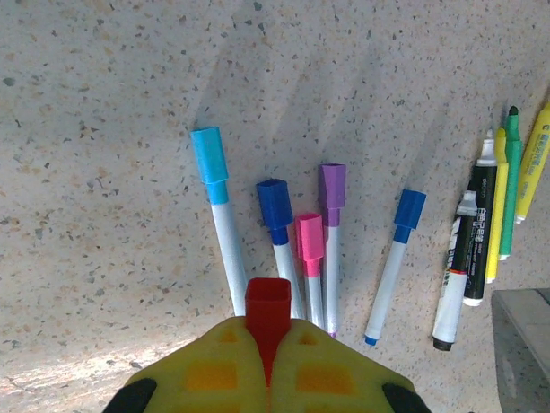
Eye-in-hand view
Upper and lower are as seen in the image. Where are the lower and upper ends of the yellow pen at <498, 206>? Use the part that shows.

<491, 283> and <505, 128>

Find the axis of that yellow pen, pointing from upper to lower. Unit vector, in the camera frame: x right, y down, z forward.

x=0.04, y=0.98, z=0.17

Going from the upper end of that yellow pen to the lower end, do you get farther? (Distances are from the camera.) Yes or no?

Yes.

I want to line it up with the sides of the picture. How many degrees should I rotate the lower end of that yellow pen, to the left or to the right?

Turn it 5° to the right.

